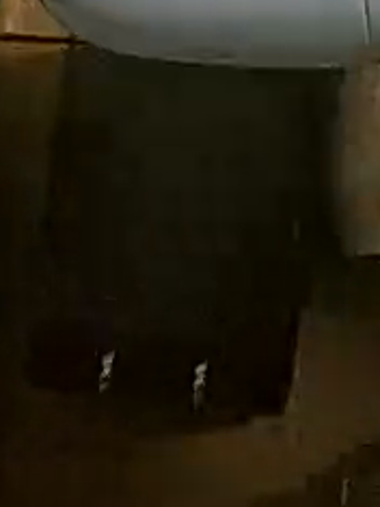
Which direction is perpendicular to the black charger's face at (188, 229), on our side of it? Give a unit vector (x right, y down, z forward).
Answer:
x=-0.09, y=-0.13, z=-0.99
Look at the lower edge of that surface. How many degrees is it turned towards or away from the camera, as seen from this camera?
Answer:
8 degrees towards
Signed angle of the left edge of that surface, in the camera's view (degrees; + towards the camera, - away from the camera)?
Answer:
-5
